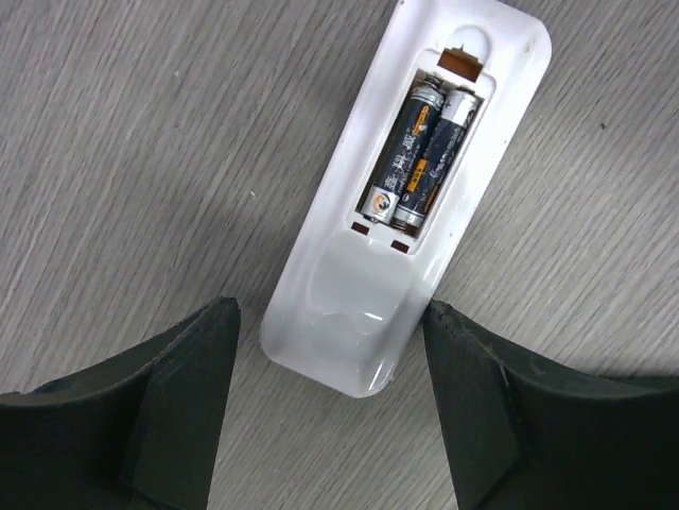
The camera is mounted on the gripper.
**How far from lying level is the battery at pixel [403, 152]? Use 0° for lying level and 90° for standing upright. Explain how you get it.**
Ends: upper [436, 78]; lower [372, 220]
Axis, lower to upper (right, down, forward): x=0.41, y=-0.90, z=-0.16
Up: x=-0.07, y=0.16, z=-0.98
Result: 1 deg

